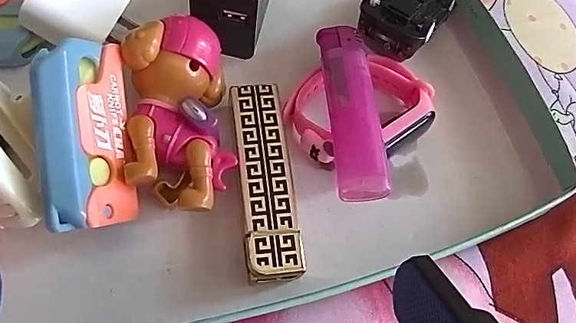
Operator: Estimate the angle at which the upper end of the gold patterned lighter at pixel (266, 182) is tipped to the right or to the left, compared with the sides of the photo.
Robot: to the left by 8°
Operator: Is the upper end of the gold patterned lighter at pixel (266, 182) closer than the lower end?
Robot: nope
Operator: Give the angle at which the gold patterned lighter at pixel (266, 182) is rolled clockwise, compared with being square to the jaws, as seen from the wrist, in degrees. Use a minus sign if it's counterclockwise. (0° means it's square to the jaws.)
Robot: -5
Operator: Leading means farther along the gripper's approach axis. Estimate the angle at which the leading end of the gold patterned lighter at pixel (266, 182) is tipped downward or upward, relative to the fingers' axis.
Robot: upward by 46°
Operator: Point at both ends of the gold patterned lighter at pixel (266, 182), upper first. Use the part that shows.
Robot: (251, 83) and (278, 280)
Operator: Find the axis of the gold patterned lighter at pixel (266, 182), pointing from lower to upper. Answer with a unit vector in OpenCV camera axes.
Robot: [-0.15, -0.91, 0.38]
